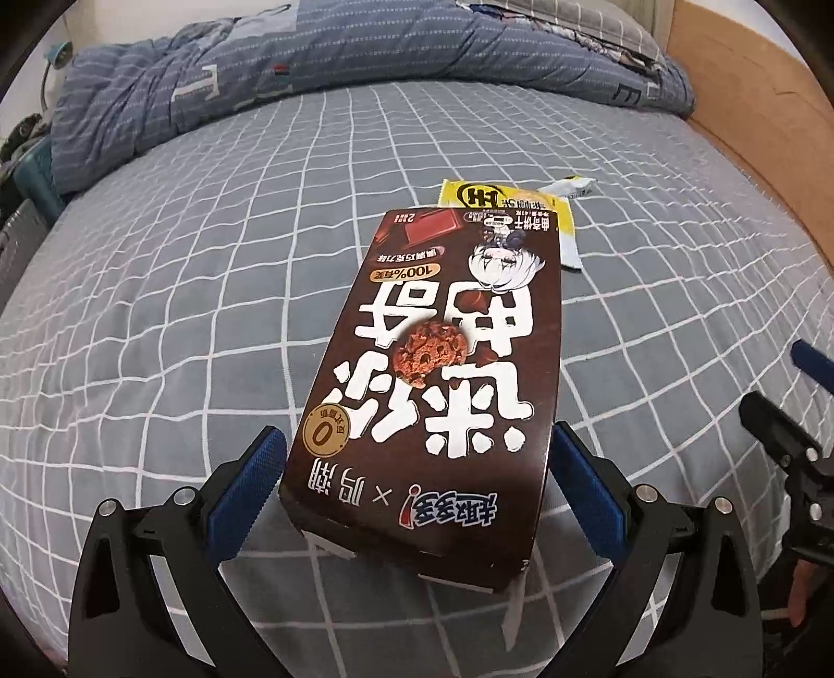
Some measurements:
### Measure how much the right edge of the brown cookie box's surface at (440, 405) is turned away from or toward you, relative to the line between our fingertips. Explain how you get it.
Normal (right, down, forward): x=-0.20, y=-0.54, z=-0.82
Line between the fingertips: x=1.00, y=0.01, z=0.02
Result: 13 degrees toward me

